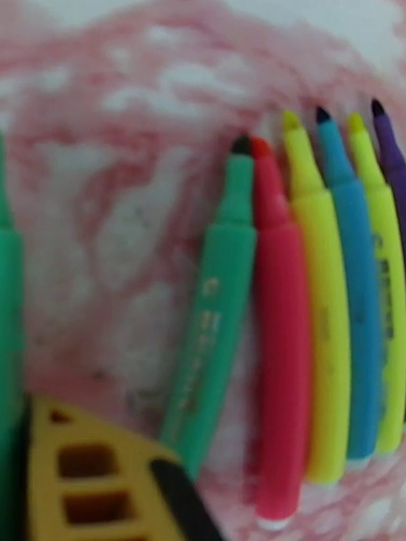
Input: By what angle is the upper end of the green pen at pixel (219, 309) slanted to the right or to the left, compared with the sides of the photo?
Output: Right by 12 deg.
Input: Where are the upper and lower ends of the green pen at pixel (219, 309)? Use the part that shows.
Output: (241, 136) and (171, 474)
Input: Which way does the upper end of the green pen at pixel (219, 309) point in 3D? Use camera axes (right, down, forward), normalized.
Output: [0.16, -0.98, 0.06]
